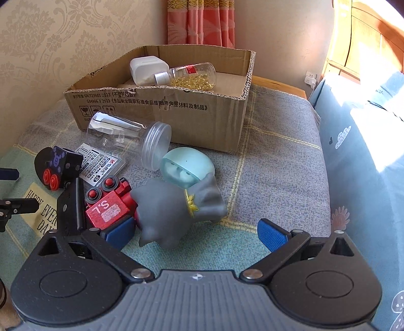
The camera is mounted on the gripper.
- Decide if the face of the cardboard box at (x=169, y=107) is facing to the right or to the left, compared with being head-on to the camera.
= To the left.
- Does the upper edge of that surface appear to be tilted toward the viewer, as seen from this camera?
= Yes.
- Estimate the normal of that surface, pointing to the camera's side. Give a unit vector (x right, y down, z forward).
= (-0.25, 0.73, -0.64)
